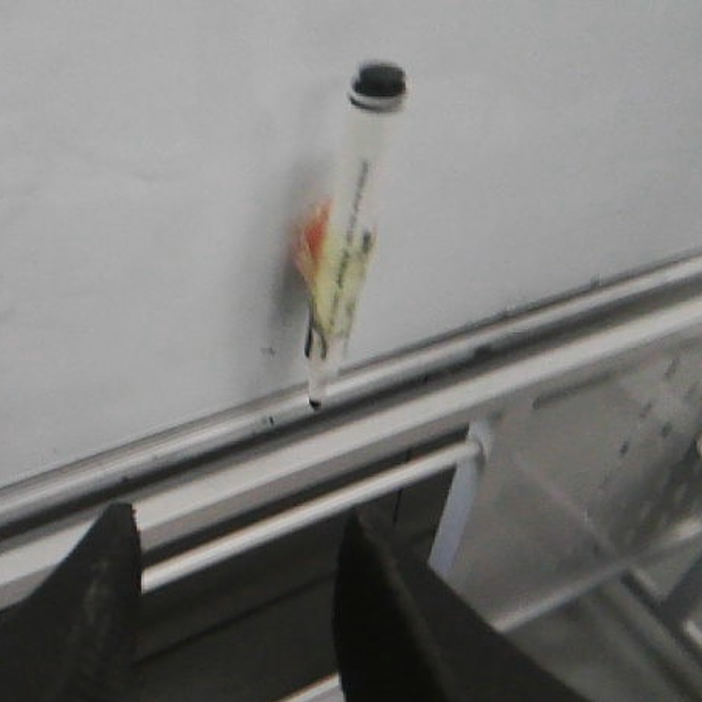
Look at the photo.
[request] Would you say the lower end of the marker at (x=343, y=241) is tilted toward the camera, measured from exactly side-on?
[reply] No.
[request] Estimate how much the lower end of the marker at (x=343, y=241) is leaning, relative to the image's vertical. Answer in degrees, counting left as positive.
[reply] 11
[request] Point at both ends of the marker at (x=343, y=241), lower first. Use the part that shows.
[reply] (x=311, y=408) and (x=377, y=62)
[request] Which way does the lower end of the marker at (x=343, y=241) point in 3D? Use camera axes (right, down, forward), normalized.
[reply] (-0.16, 0.74, 0.65)
